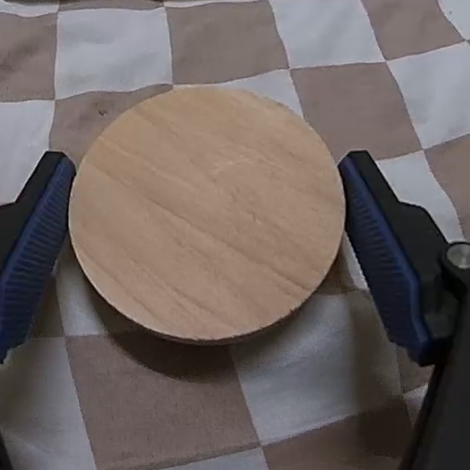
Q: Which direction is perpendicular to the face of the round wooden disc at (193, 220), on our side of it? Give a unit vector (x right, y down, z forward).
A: (0.03, -0.25, -0.97)
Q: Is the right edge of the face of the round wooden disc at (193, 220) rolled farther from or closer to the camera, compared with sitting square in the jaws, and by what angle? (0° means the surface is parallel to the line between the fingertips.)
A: 3 degrees closer
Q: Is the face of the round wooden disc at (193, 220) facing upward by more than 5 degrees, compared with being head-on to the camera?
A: yes
